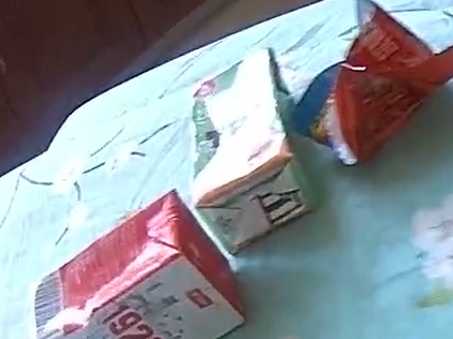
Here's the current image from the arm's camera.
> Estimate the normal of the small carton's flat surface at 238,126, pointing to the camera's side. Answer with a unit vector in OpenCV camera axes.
(-0.49, -0.66, -0.57)
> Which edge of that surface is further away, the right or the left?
Left.
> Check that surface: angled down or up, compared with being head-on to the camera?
Up.
